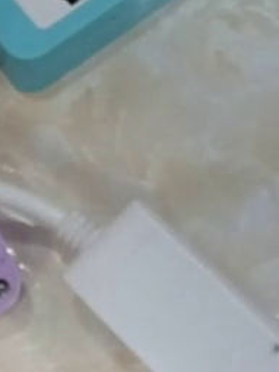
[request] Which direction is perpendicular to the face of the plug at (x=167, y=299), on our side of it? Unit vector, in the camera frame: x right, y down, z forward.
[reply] x=-0.03, y=-0.14, z=-0.99
